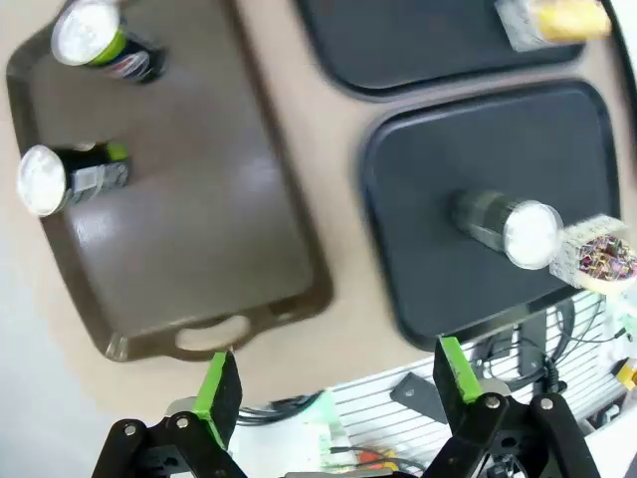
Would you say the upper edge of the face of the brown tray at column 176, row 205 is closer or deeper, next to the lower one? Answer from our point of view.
Closer.
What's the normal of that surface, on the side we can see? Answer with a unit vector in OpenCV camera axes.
x=0.04, y=0.26, z=-0.97
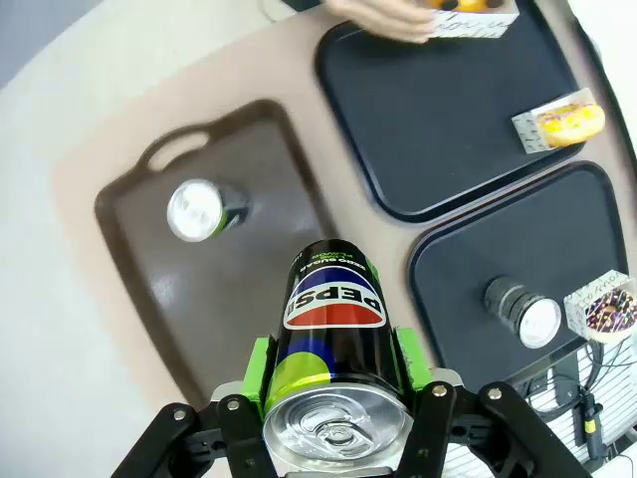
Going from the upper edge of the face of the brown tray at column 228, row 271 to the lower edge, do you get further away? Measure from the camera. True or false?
True.
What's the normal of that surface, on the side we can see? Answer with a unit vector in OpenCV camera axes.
x=-0.05, y=0.14, z=-0.99
